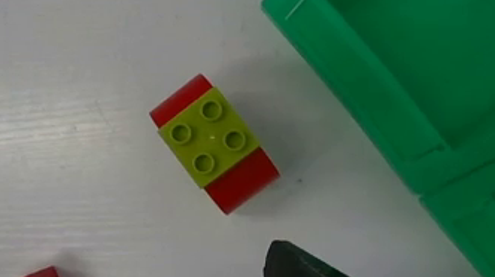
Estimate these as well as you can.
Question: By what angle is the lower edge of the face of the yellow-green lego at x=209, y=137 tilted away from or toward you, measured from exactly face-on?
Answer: toward by 6°

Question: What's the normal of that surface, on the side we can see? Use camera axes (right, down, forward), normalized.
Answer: (0.01, -0.10, -0.99)

